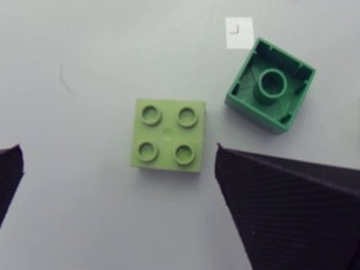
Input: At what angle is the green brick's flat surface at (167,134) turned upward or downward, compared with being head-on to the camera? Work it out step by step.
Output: Normal (right, down, forward): x=-0.06, y=-0.09, z=-0.99
Result: upward by 5°
